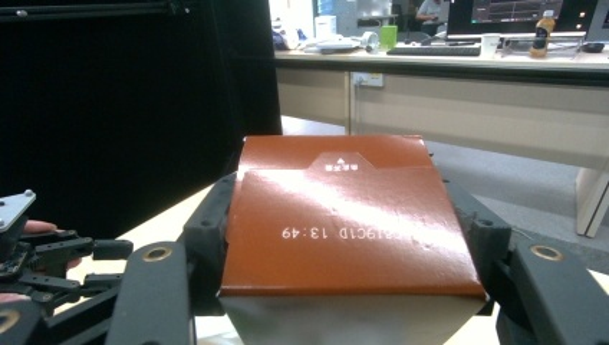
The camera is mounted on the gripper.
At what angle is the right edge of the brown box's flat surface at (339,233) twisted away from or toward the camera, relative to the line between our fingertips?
toward by 1 degree
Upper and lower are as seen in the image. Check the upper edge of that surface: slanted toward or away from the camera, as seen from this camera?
away
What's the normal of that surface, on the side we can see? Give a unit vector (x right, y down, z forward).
[-0.01, -0.71, -0.70]
